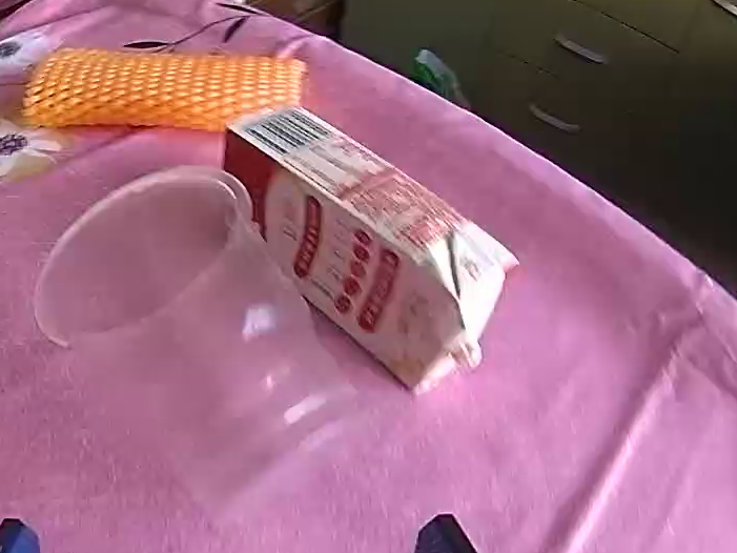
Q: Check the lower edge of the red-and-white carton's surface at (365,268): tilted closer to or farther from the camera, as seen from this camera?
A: farther
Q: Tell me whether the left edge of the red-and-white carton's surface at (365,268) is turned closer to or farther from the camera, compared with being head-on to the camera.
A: farther
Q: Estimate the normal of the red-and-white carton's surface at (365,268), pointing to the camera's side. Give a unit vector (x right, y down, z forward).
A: x=-0.62, y=0.39, z=-0.68
